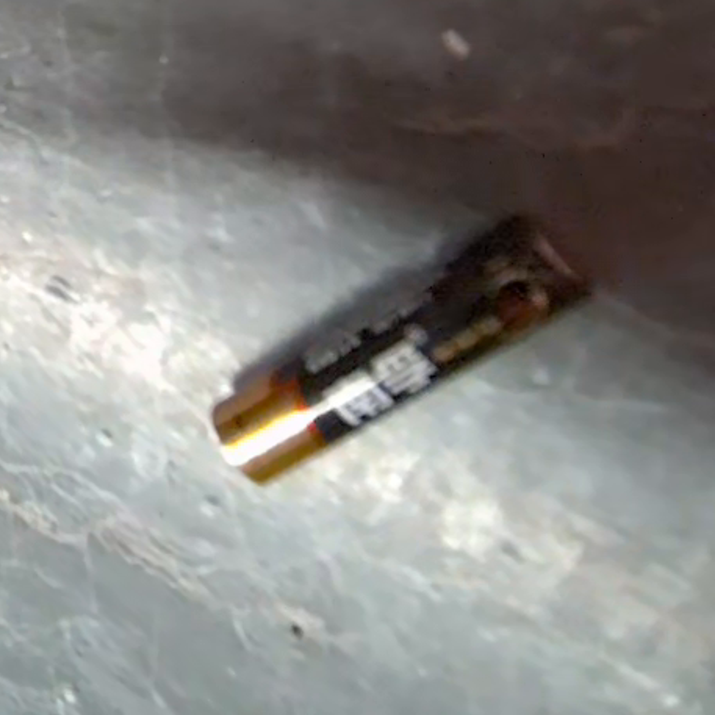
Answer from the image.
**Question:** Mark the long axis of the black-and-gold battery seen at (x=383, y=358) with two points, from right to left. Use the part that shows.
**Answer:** (x=558, y=252) and (x=223, y=454)

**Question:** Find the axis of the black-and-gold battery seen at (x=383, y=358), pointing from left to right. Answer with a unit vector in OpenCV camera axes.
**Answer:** x=0.77, y=-0.53, z=-0.37

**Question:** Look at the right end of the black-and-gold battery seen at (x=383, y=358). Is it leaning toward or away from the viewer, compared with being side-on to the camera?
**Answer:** toward the viewer

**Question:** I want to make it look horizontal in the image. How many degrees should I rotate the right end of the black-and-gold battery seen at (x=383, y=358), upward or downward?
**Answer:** turn it downward by 31 deg

